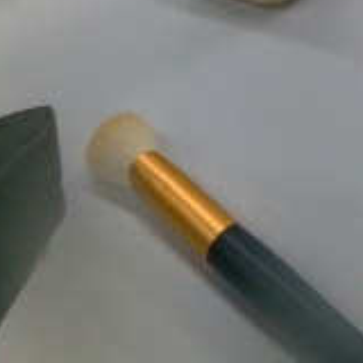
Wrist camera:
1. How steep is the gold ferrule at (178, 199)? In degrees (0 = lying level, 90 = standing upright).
5°
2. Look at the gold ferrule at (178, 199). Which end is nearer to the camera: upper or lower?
Lower
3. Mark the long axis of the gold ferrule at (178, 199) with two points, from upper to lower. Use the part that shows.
(138, 158) and (219, 240)
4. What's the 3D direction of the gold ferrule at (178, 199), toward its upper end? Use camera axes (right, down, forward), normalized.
(-0.61, -0.59, 0.52)
